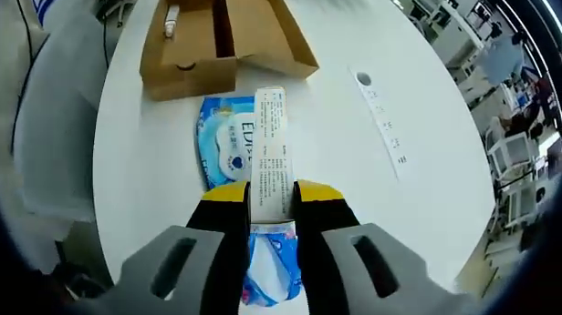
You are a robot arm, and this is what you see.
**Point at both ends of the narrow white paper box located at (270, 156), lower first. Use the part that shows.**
(271, 223) and (269, 87)

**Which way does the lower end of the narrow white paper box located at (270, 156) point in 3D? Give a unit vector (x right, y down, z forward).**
(0.04, 0.91, -0.42)

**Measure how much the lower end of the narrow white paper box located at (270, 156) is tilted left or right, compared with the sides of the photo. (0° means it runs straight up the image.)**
1 degree right

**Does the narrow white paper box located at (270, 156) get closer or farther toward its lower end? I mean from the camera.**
closer

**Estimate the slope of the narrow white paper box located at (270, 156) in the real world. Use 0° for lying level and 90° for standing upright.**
11 degrees

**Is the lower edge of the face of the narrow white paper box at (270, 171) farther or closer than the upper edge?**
closer

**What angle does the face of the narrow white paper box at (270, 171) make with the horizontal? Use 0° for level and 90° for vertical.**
15 degrees

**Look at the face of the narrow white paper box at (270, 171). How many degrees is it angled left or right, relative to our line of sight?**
2 degrees left

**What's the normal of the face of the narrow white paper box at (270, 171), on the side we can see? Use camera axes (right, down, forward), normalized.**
(0.01, -0.41, -0.91)

